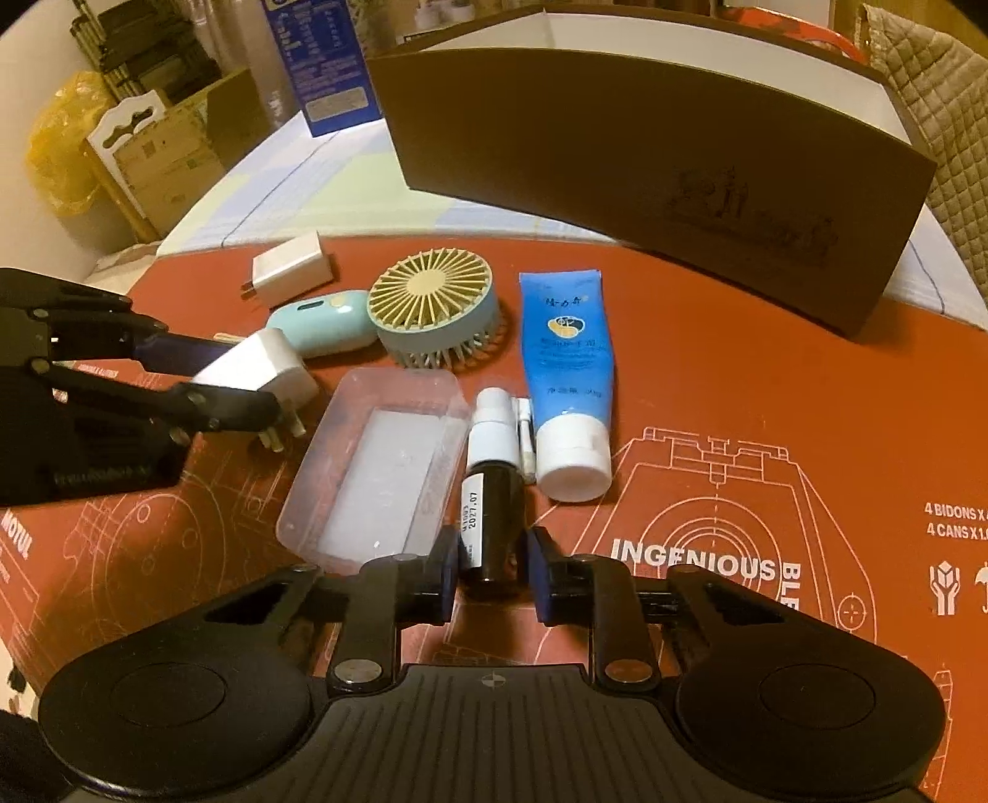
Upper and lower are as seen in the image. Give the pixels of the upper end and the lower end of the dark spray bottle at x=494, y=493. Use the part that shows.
x=494, y=387 and x=494, y=599

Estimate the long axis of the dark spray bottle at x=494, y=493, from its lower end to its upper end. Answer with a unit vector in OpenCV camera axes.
(0.00, -0.54, 0.84)

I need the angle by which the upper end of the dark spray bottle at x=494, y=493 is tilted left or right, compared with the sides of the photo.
0°.

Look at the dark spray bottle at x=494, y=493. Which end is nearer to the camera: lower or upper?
The lower end.

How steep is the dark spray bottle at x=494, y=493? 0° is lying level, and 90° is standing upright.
22°.

